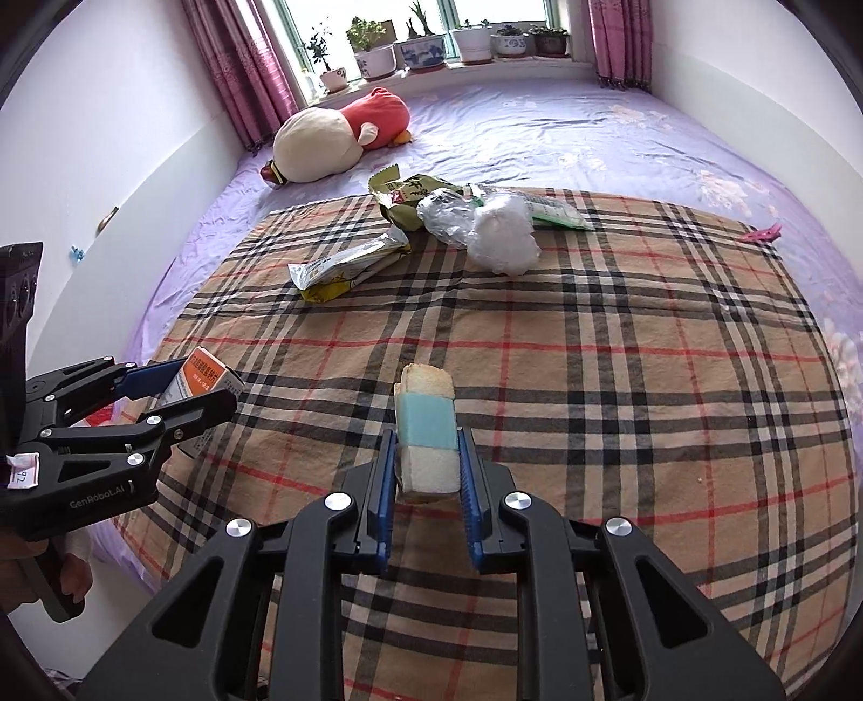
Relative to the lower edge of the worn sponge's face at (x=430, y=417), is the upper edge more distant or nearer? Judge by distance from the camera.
More distant
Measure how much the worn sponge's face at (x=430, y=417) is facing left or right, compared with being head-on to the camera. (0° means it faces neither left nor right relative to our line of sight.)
14 degrees right
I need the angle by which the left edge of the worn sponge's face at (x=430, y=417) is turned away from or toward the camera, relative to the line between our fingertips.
13 degrees toward the camera
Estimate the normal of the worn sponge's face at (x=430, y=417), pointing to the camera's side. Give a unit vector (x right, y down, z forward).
x=0.23, y=-0.57, z=-0.79
